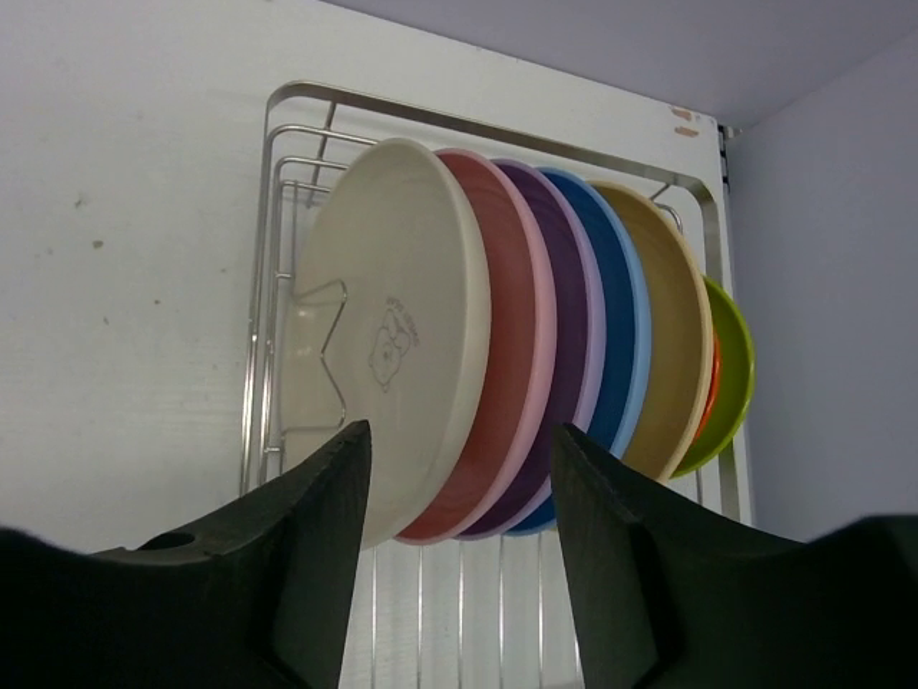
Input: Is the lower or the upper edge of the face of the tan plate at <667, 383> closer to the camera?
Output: lower
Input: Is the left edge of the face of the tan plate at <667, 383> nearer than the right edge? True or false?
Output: false
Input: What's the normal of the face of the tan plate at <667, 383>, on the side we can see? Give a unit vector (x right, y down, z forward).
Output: (-0.82, -0.16, -0.55)
